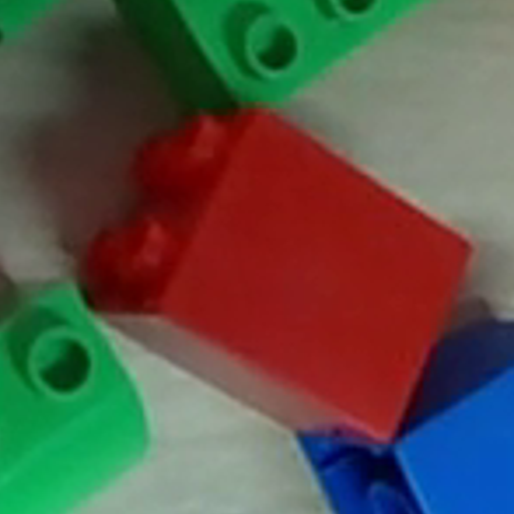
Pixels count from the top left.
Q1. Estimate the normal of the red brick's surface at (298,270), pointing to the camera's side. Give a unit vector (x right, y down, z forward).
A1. (0.39, -0.05, -0.92)

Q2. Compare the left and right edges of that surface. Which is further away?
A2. The right edge

